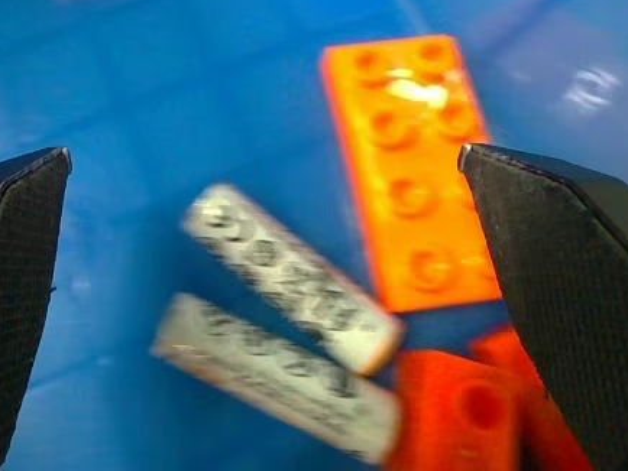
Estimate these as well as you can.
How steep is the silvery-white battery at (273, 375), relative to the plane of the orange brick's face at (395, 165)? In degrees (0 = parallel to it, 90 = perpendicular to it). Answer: 3°
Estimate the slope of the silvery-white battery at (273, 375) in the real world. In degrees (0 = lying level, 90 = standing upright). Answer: 1°
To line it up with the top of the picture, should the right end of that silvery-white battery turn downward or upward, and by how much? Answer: turn it 26° upward
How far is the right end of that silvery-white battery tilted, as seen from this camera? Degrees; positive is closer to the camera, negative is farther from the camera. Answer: -7
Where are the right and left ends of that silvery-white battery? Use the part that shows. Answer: (397, 436) and (162, 320)
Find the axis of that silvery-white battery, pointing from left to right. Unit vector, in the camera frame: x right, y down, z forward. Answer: (0.91, 0.40, 0.10)
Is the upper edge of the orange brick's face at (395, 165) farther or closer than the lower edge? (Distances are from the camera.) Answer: farther
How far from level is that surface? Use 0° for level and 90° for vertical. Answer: 6°
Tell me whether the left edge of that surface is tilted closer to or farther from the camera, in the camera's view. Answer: closer to the camera
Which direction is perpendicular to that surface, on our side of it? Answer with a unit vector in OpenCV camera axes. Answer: (0.13, -0.19, -0.97)
